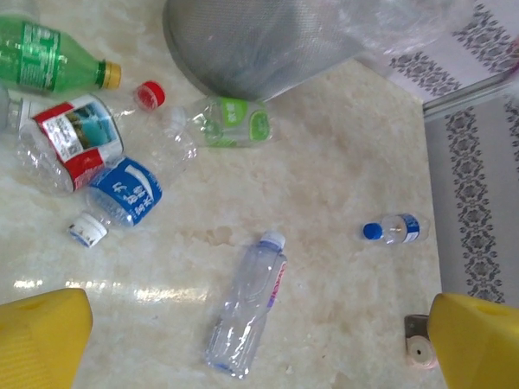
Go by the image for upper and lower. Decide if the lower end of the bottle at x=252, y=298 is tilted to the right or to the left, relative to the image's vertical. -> Left
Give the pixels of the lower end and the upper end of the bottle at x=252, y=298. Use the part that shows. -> x=222, y=371 and x=278, y=232
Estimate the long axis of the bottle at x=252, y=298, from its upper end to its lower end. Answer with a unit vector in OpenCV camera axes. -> [-0.38, 0.86, -0.35]
